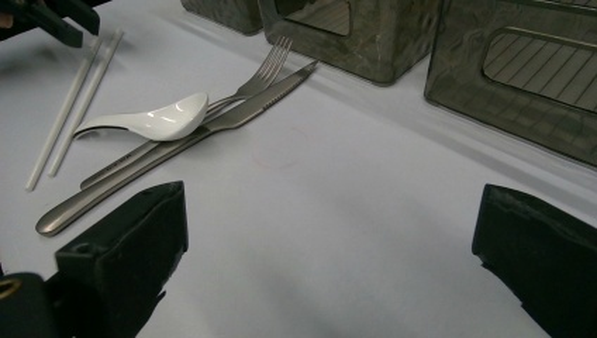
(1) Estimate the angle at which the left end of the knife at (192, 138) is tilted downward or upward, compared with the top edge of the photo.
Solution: Downward by 29 degrees.
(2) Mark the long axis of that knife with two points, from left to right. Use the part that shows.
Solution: (32, 226) and (320, 69)
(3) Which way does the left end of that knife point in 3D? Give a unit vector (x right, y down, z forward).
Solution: [-0.80, 0.52, -0.31]
